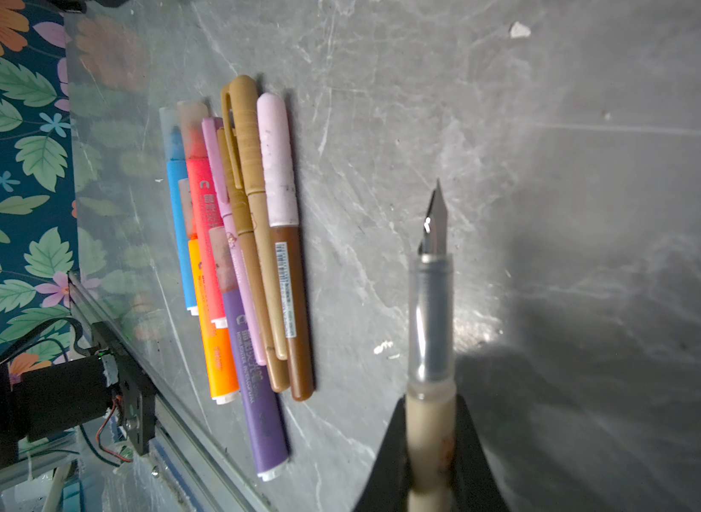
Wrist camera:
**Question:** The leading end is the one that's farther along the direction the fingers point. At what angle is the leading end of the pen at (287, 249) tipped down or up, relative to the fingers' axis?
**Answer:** 65 degrees up

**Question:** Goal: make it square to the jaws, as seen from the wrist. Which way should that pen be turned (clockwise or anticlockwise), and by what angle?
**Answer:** turn it 7 degrees clockwise

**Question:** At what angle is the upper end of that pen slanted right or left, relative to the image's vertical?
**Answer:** 7 degrees left

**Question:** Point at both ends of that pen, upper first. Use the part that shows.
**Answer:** (268, 93) and (306, 399)

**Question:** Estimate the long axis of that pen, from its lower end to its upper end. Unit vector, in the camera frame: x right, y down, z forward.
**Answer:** x=-0.12, y=-0.99, z=-0.03

